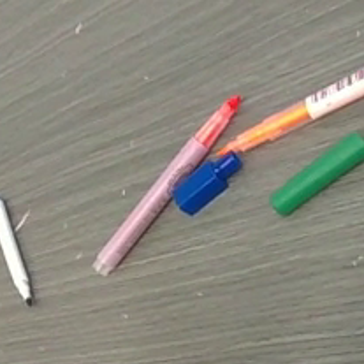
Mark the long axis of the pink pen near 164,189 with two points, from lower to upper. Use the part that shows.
98,272 and 238,96

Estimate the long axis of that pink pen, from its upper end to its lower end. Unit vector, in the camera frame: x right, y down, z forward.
x=-0.63, y=0.77, z=0.10

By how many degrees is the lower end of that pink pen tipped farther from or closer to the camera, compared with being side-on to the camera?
7 degrees farther from the camera

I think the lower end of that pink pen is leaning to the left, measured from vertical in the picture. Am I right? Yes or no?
yes

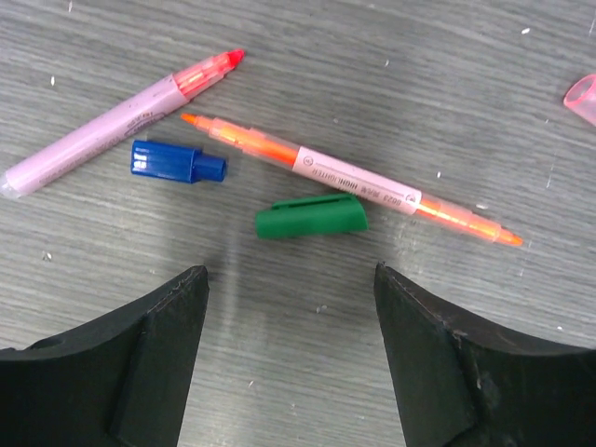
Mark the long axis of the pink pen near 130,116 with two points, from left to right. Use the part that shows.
0,191 and 243,52

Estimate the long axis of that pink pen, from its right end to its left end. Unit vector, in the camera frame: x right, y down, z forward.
x=-0.89, y=0.45, z=0.08

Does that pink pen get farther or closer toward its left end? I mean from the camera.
farther

